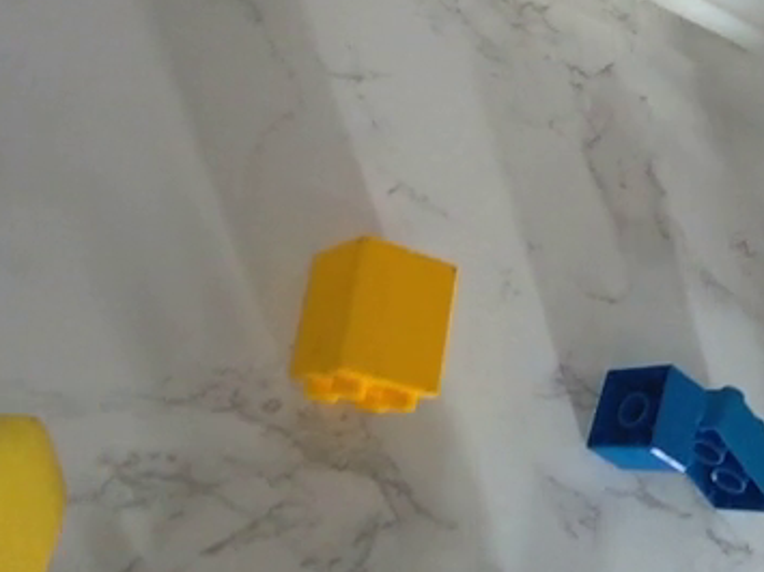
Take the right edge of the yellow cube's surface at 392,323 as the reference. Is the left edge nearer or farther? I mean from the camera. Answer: nearer
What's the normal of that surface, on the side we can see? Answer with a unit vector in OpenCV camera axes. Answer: (0.49, -0.16, -0.86)
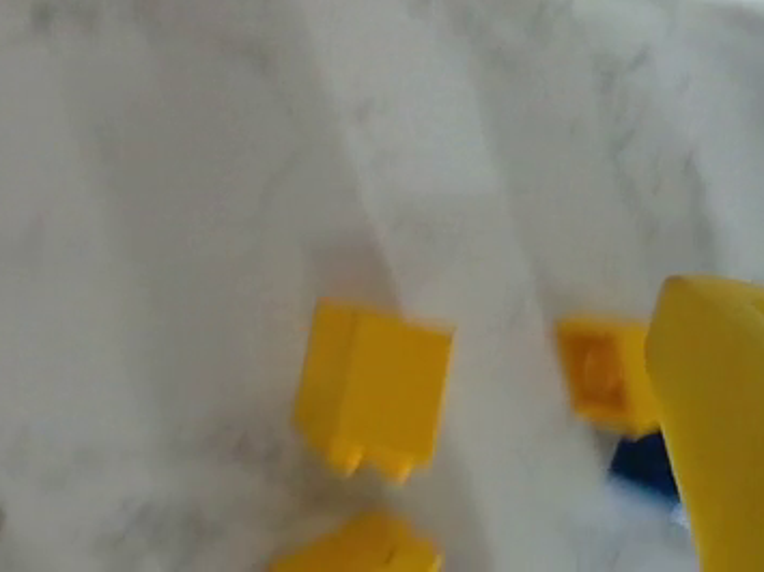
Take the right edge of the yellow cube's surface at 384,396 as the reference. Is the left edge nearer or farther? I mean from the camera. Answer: nearer
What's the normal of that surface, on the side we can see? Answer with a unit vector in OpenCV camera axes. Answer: (0.43, 0.04, -0.90)
